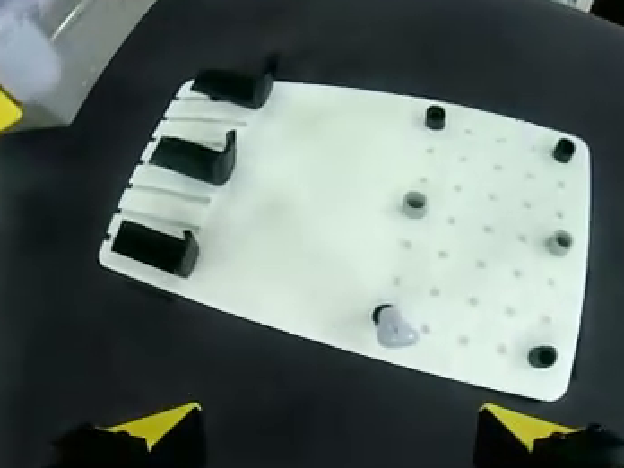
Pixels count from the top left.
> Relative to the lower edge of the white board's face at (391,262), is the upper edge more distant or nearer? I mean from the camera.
More distant
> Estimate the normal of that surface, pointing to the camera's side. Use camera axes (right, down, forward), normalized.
(-0.23, -0.37, -0.90)
